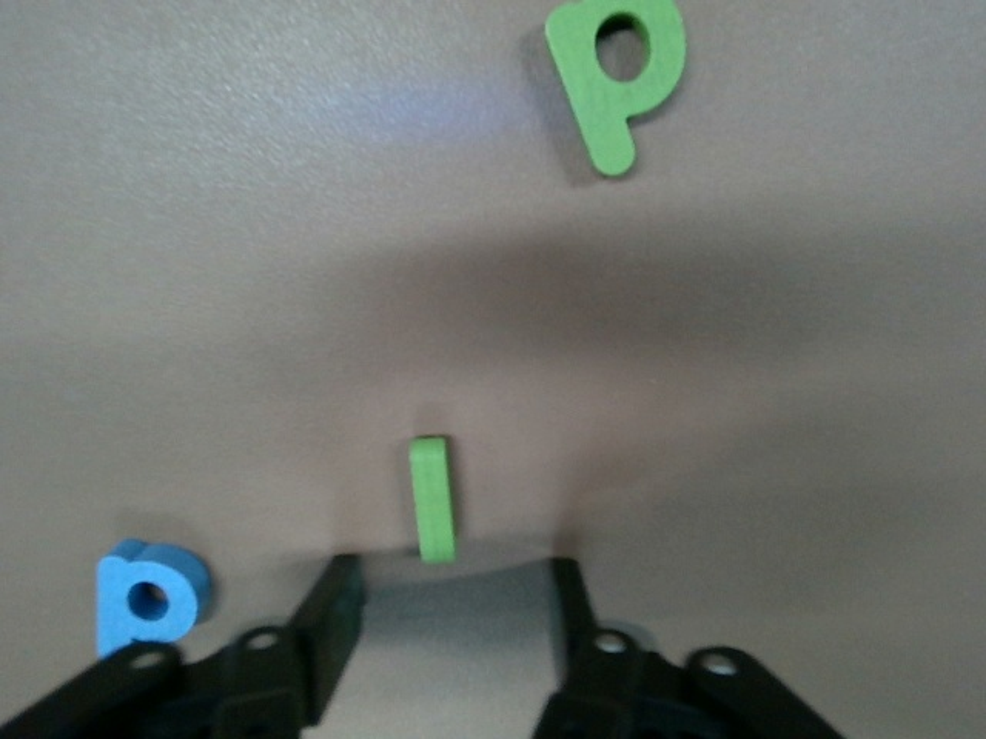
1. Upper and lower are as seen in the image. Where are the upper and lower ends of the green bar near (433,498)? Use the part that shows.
(427,437) and (438,562)
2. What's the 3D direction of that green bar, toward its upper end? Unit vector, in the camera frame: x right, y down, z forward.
x=-0.05, y=-0.96, z=-0.26
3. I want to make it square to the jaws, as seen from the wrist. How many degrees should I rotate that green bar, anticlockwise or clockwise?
turn it 2 degrees clockwise
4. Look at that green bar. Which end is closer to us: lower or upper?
the upper end
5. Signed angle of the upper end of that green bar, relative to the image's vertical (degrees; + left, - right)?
5
